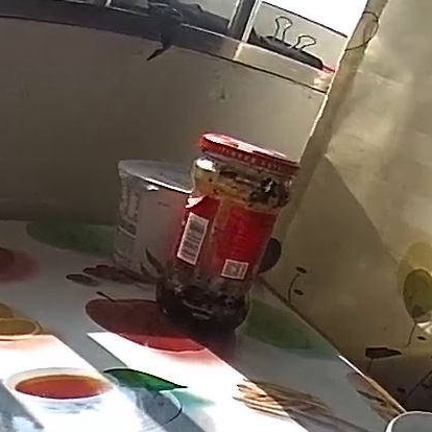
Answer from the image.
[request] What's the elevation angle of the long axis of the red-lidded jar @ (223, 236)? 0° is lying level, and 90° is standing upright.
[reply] 88°
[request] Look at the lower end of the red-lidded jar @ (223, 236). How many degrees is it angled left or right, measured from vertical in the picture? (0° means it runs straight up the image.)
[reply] left by 17°
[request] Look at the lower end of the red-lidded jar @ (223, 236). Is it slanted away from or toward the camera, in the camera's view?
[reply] away
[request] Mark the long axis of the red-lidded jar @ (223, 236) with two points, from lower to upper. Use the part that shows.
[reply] (194, 331) and (253, 143)
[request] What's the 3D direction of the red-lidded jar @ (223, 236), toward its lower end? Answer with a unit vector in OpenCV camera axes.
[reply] x=-0.28, y=0.94, z=0.19
